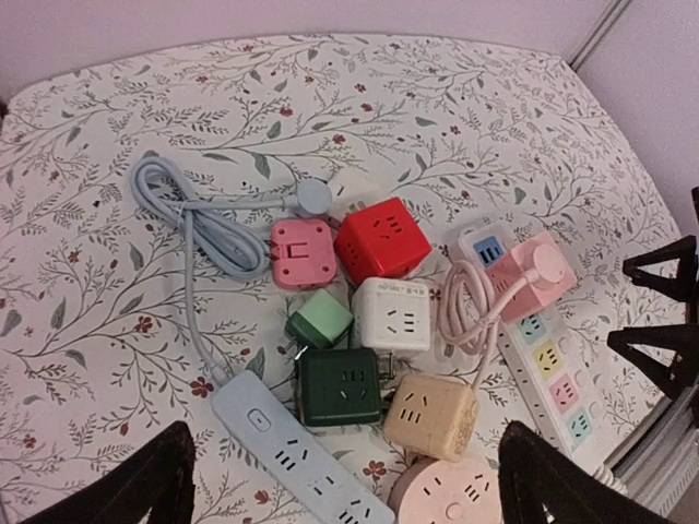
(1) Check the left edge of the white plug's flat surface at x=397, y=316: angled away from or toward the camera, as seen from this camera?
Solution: Toward.
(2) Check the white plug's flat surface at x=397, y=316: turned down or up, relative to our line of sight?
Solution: Up.
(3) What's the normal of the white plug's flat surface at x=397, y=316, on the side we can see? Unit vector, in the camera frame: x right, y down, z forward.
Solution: (0.23, -0.37, -0.90)
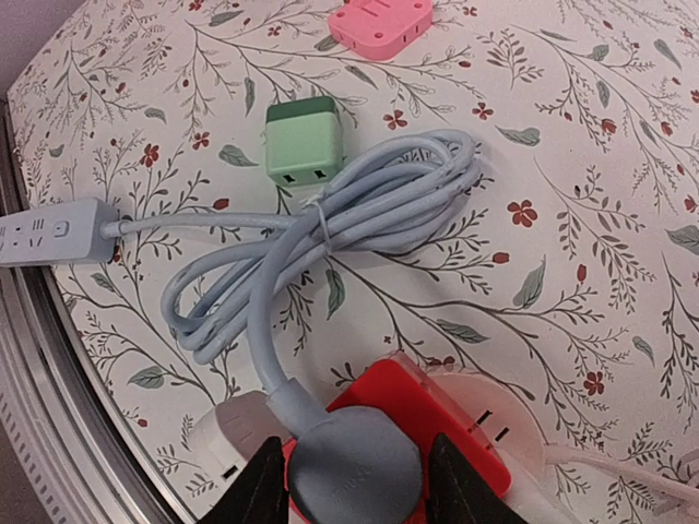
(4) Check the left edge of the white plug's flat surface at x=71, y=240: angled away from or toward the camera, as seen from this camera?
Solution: Away.
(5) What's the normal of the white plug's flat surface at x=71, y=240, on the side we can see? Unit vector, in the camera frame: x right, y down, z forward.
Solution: (-0.15, -0.15, -0.98)
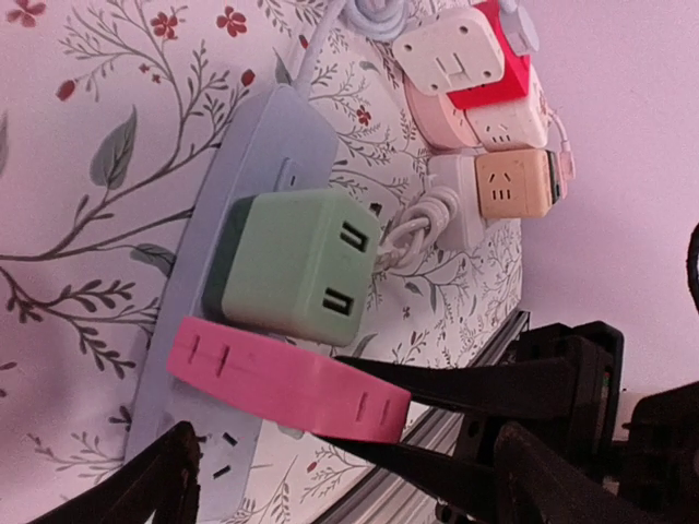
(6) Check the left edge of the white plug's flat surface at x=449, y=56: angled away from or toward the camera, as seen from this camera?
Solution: Away.
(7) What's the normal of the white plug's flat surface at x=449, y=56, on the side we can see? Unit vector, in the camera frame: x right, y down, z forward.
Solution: (-0.38, 0.82, -0.43)
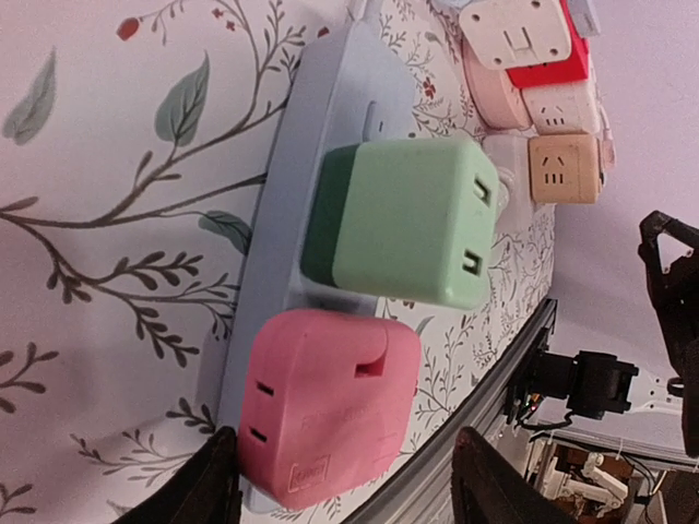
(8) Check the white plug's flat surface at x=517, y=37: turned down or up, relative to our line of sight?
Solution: Down.
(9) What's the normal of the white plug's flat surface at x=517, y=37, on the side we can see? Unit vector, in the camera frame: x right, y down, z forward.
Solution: (-0.34, 0.91, -0.25)
